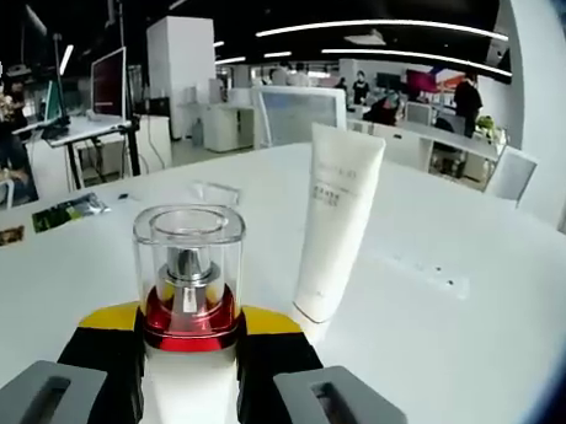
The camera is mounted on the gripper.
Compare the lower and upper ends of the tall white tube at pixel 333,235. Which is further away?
The lower end
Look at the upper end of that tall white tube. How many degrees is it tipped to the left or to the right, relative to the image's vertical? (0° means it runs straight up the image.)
To the right by 12°
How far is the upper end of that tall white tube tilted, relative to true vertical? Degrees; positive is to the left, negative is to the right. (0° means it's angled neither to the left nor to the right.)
1
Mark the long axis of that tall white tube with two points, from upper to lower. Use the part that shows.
348,127 and 301,340
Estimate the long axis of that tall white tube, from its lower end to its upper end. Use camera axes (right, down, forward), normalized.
(0.10, -0.92, -0.38)
